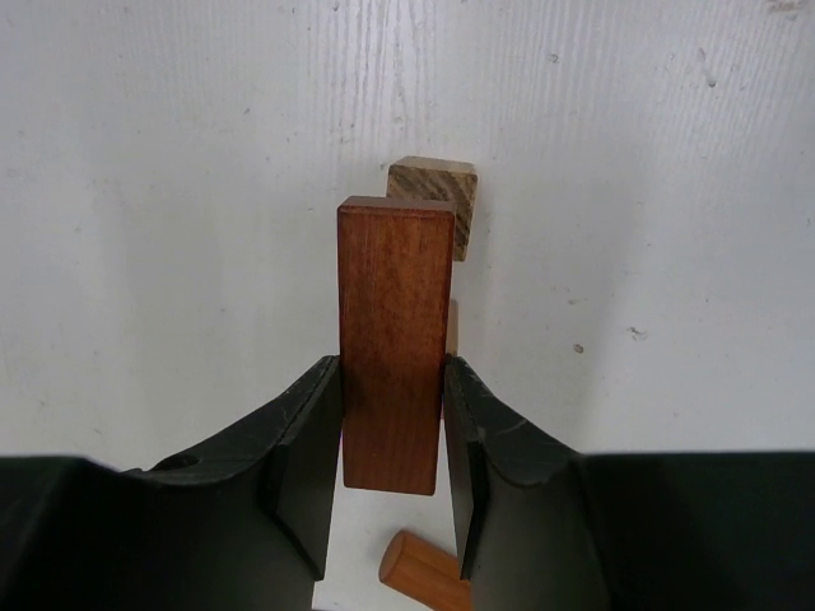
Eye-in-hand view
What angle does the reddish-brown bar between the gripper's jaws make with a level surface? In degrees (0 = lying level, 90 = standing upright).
4 deg.
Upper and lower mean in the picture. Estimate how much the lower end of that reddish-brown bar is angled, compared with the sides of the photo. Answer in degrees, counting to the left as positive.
4
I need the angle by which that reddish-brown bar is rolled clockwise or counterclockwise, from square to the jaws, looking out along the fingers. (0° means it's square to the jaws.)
5 deg CW.
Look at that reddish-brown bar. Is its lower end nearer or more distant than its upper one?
More distant.
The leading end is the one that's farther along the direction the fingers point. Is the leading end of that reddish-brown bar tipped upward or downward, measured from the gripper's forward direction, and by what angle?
64 deg up.
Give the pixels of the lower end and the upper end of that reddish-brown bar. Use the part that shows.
(384, 493) and (402, 198)
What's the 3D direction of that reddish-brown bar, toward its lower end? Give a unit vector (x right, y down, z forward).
(-0.07, 0.91, 0.40)
